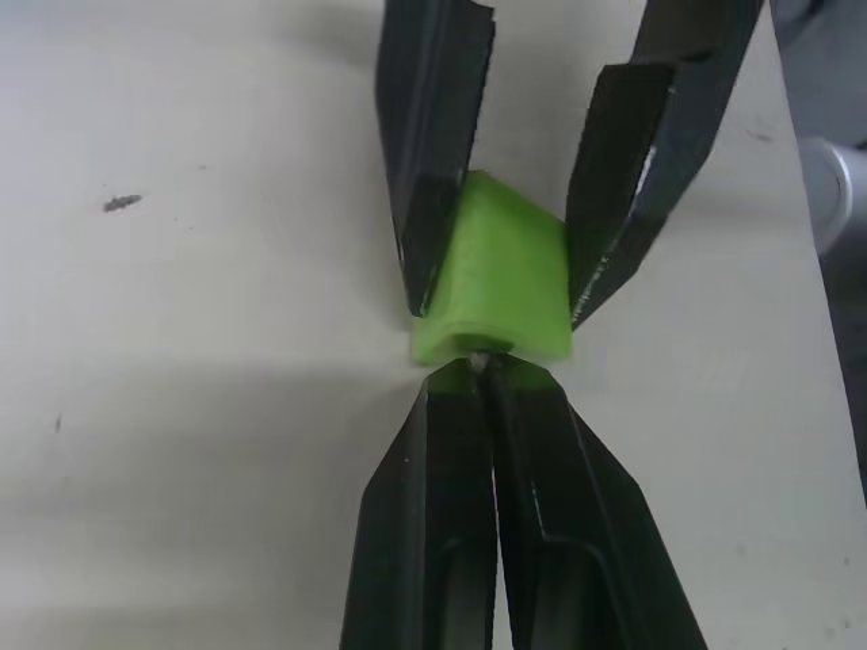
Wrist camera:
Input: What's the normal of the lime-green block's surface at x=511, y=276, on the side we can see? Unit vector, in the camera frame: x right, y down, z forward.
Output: x=0.42, y=-0.13, z=-0.90
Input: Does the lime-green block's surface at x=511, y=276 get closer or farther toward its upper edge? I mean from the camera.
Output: farther
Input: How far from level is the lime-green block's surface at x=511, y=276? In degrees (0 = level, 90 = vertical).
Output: 18°
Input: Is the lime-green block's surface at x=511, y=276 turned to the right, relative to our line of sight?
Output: yes
